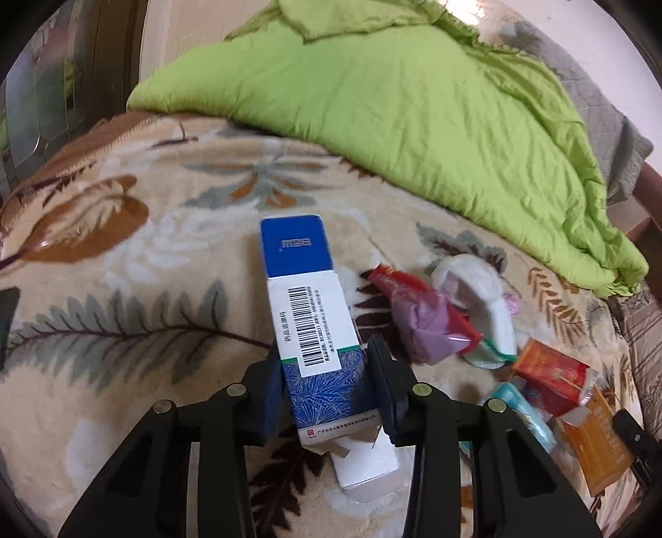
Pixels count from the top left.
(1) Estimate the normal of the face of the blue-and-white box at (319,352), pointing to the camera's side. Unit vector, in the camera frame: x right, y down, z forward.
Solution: (0.18, -0.52, -0.83)
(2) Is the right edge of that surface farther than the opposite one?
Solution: Yes.
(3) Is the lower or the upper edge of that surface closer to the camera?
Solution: Lower.
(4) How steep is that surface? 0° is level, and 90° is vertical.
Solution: 11°.
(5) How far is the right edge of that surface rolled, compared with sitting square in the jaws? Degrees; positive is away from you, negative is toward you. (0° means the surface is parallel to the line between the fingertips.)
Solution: 9
